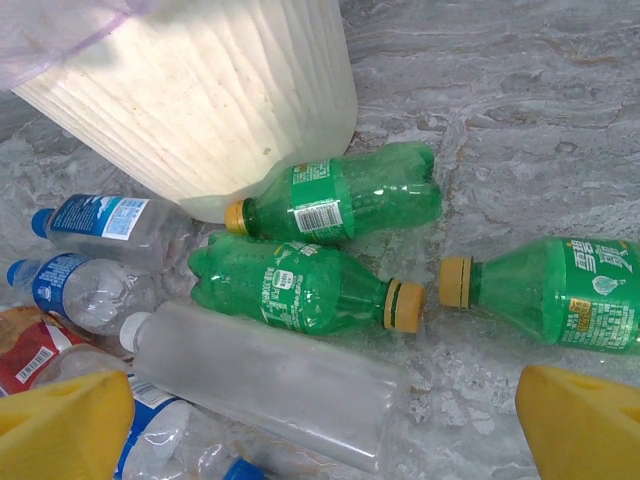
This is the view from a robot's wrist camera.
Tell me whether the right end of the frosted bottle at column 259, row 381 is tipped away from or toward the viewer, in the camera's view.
toward the viewer

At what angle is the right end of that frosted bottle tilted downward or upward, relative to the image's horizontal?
20 degrees downward

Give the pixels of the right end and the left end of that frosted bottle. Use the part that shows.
column 396, row 431 and column 121, row 329

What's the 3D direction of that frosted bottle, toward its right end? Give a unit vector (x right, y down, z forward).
(0.91, 0.18, -0.38)

